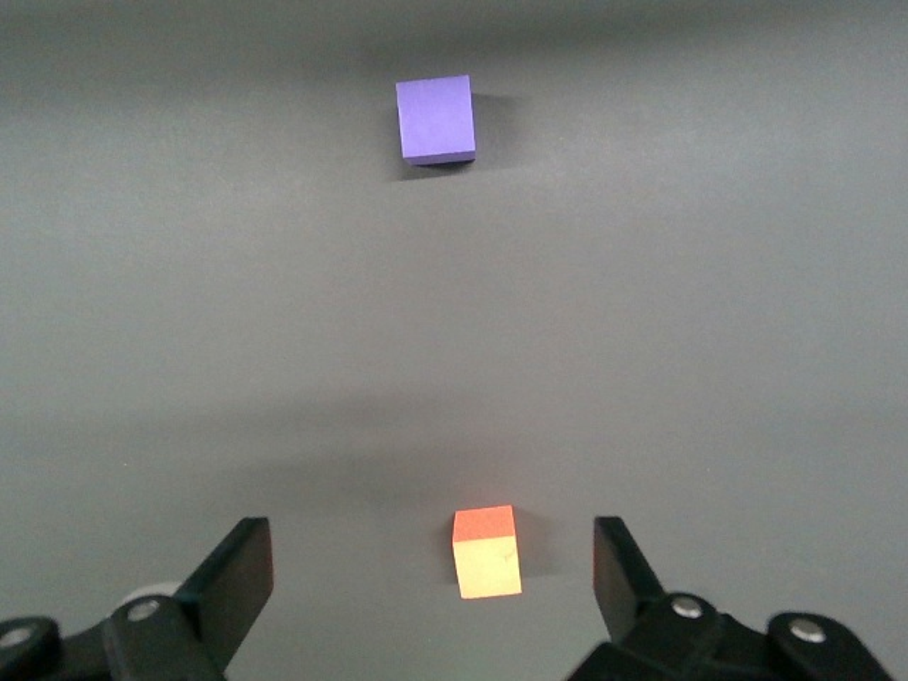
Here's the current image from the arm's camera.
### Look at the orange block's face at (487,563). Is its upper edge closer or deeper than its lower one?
closer

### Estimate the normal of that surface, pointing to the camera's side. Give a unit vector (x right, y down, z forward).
x=0.05, y=0.17, z=-0.98

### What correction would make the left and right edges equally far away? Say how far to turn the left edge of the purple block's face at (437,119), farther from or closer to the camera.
turn it closer to the camera by 5°

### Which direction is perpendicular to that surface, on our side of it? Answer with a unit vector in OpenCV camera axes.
x=-0.05, y=0.21, z=-0.98

